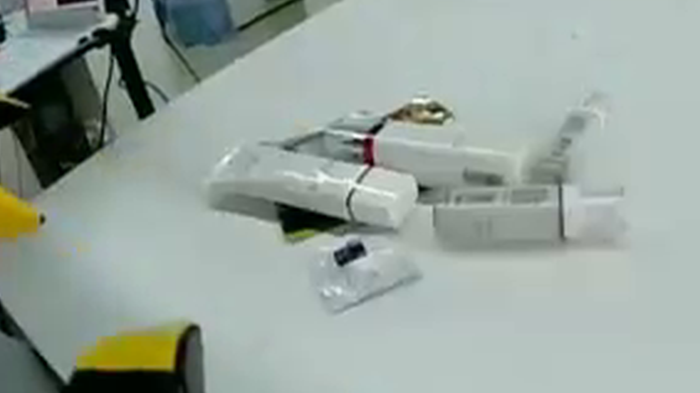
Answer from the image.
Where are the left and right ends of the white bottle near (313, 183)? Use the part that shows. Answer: (212, 159) and (414, 204)
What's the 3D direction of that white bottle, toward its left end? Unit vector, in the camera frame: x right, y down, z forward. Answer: (-0.79, -0.16, 0.59)
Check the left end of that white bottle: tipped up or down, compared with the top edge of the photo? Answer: Up.
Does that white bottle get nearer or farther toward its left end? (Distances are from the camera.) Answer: Farther.
